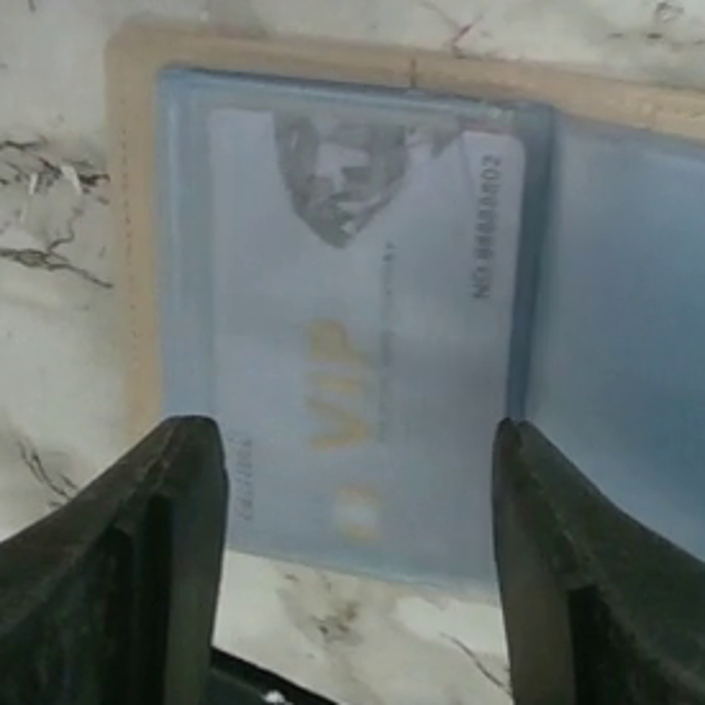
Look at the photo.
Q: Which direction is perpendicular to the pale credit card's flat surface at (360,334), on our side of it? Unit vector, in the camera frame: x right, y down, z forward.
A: [-0.34, 0.46, -0.82]
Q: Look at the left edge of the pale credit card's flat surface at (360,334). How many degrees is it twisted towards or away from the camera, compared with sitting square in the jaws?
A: Away by 18 degrees
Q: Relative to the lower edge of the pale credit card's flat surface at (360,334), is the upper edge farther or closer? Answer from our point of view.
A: Closer
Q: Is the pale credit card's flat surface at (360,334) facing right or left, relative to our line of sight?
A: Left
